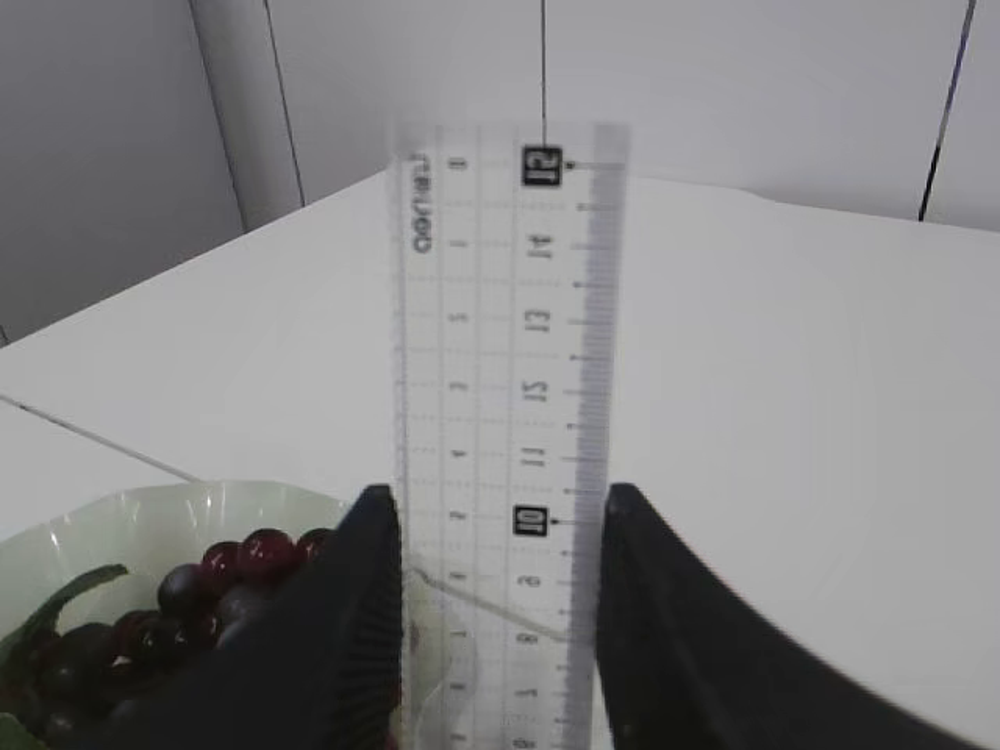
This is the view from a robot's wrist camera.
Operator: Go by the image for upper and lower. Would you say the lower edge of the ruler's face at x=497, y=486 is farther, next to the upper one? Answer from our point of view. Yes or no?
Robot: Yes
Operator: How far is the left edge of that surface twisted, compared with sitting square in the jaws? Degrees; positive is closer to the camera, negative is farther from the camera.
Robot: -6
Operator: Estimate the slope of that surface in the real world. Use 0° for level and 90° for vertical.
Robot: 76°
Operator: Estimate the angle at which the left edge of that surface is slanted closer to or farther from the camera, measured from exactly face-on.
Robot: 6° farther
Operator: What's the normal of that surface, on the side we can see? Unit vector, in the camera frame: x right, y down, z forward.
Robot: (-0.09, 0.32, -0.94)
